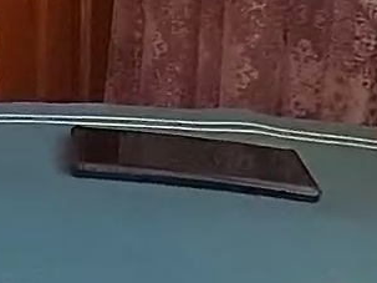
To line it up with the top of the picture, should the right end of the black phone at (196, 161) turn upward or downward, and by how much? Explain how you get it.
Ends: right (322, 178); left (69, 149)
Result: Turn it 7° upward

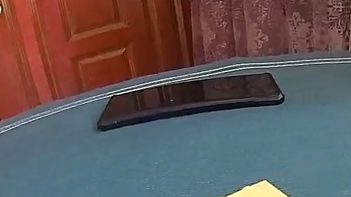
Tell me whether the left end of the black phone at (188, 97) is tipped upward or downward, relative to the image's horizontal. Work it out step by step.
Ends: left (95, 116); right (283, 86)
Result: Downward

